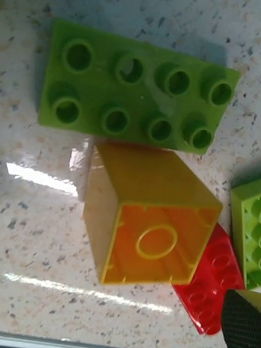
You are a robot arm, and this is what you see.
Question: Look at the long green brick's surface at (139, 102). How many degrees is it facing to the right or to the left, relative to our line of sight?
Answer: to the right by 18°

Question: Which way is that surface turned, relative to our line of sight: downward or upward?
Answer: downward

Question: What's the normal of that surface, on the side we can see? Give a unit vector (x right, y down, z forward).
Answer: x=0.27, y=0.45, z=-0.85

